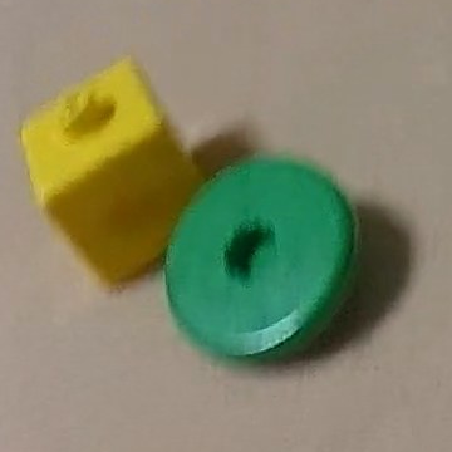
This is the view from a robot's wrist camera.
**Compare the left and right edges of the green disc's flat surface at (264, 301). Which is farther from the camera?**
the left edge

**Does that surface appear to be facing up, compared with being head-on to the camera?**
yes

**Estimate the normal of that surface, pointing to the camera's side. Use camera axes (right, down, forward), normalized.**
(-0.46, -0.47, -0.76)

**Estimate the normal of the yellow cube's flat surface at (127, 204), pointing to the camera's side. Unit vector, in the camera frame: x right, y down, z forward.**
(0.25, 0.55, -0.79)

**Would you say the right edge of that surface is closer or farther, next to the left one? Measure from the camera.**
farther

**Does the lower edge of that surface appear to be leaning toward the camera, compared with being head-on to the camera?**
no

